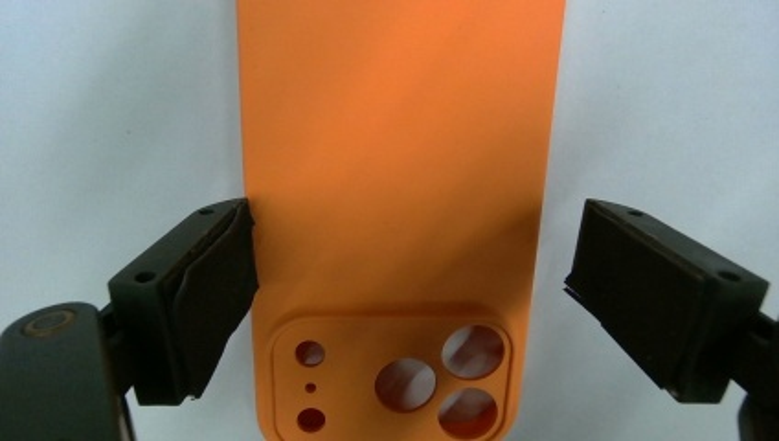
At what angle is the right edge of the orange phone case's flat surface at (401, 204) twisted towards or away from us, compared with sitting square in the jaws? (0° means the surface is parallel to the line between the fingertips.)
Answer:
3° away
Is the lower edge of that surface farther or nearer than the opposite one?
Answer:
farther
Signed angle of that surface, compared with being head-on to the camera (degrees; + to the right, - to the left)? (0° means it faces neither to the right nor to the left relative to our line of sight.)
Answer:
5
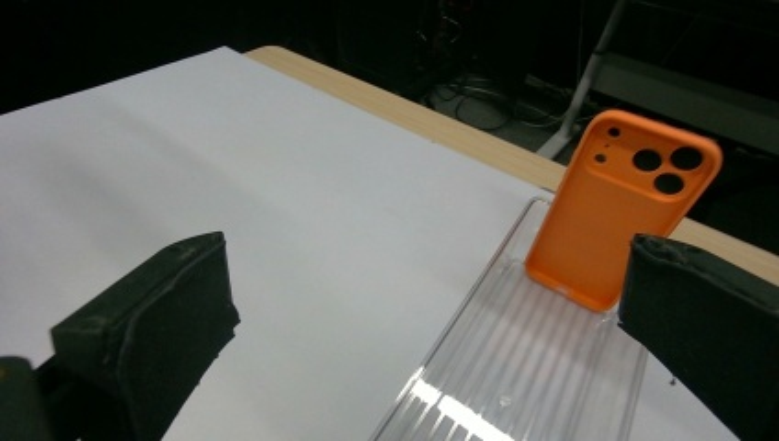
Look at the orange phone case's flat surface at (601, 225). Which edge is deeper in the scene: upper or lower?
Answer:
lower
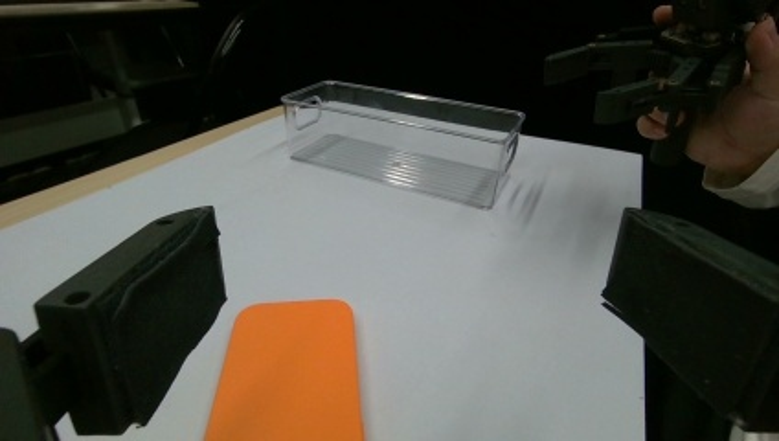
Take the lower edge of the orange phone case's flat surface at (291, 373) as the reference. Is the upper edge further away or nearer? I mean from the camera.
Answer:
further away
